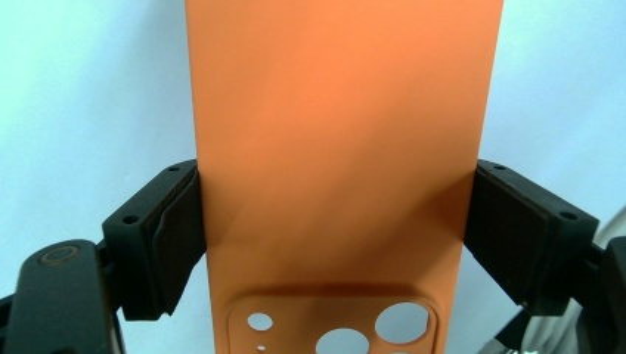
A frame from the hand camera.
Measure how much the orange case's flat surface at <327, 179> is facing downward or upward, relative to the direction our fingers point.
upward by 3 degrees
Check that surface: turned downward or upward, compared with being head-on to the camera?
downward
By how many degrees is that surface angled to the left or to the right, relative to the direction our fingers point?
to the right by 1 degree
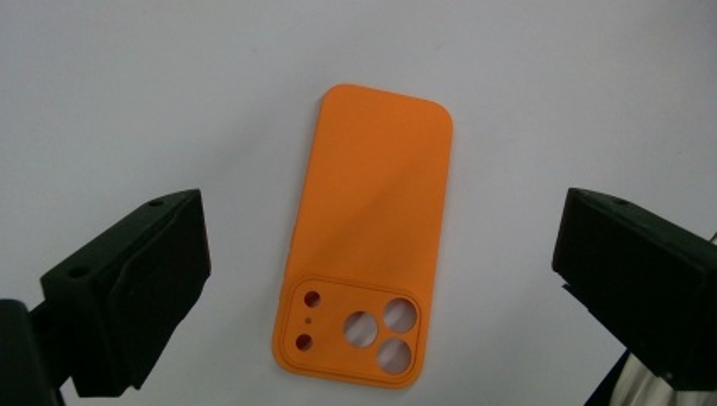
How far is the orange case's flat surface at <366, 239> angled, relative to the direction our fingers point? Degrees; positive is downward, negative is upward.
-31
